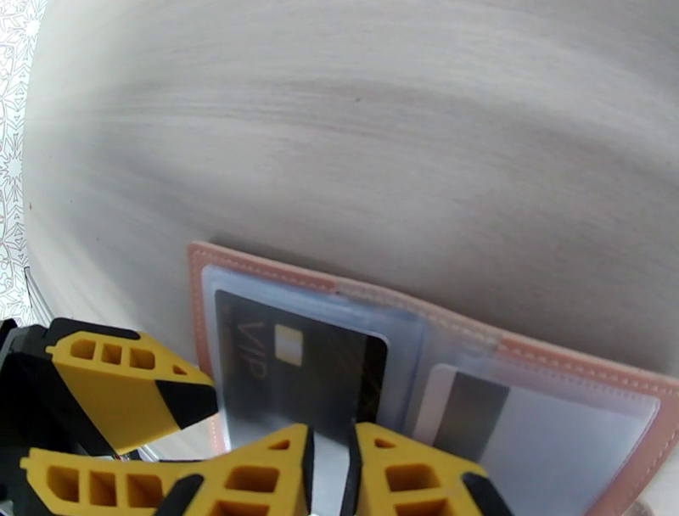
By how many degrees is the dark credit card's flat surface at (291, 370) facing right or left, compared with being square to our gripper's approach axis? Left by 29 degrees
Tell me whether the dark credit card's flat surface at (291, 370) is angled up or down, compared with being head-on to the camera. Down
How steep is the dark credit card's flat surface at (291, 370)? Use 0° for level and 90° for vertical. 4 degrees
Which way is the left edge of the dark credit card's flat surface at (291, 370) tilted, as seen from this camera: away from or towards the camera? Away
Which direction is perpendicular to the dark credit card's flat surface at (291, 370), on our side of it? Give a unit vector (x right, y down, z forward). [-0.47, 0.18, -0.86]
